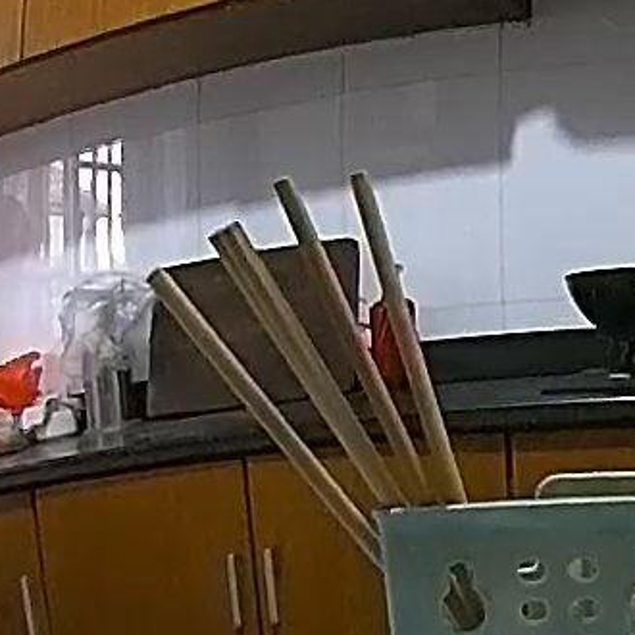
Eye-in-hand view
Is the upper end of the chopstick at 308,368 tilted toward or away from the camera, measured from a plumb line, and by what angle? toward by 12 deg
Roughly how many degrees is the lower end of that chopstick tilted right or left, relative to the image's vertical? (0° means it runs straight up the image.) right by 32 deg
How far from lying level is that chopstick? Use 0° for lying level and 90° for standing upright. 61 deg
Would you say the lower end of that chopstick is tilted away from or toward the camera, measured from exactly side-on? away
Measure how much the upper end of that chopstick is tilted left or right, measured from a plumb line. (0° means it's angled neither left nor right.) left by 28 deg
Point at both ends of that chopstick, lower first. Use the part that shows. 397,509 and 222,228
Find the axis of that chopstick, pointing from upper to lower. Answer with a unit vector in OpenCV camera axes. x=0.52, y=0.84, z=0.14
